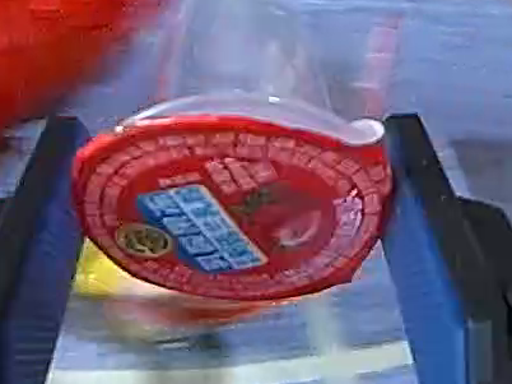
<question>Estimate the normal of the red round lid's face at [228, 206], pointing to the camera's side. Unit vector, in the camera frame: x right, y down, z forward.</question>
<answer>[0.00, 0.73, -0.69]</answer>
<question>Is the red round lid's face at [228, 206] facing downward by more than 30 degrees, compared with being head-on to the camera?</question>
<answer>Yep</answer>
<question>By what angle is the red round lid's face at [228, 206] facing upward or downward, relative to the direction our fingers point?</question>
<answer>12 degrees down</answer>
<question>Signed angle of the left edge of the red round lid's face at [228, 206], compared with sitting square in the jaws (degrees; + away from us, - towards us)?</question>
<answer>2</answer>
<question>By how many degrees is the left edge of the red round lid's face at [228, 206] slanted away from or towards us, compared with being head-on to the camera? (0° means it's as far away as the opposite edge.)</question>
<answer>2 degrees away</answer>
